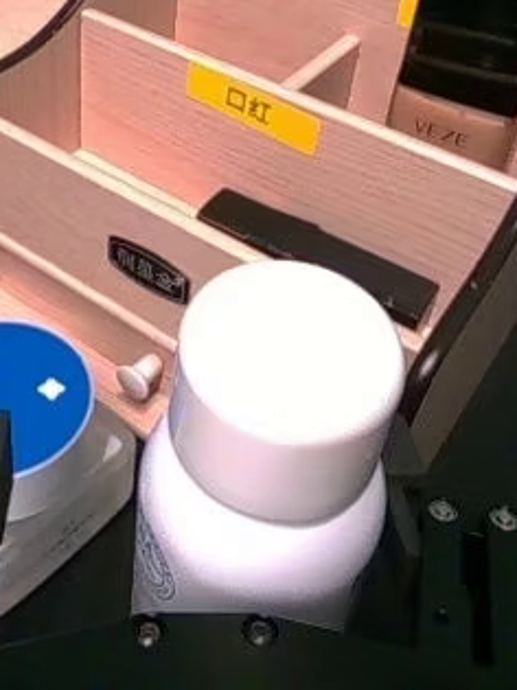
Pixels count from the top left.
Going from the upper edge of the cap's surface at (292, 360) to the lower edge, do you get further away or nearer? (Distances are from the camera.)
Nearer
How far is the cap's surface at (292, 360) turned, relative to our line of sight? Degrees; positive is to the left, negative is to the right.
-6
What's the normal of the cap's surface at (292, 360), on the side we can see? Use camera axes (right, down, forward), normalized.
(0.06, -0.56, -0.83)
